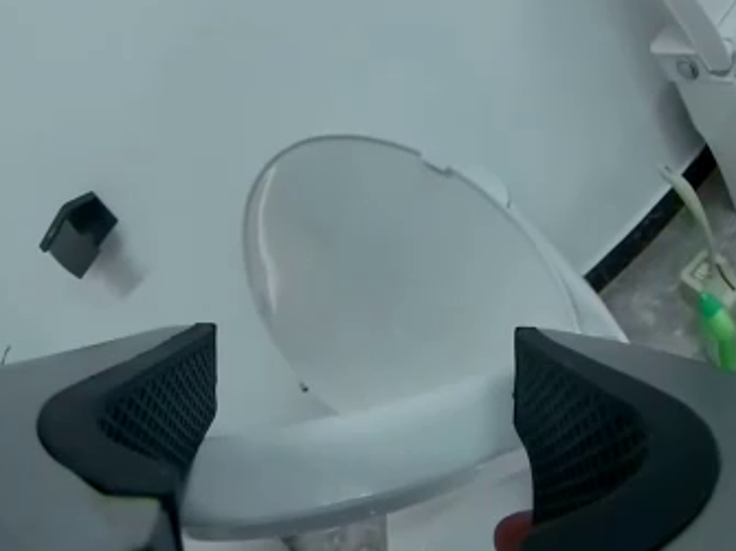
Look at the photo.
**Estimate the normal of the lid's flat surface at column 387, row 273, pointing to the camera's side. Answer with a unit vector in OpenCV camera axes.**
[-0.19, 0.42, -0.89]

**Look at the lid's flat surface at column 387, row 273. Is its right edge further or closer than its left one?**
Closer

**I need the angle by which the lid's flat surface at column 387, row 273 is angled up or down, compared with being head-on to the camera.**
25 deg down

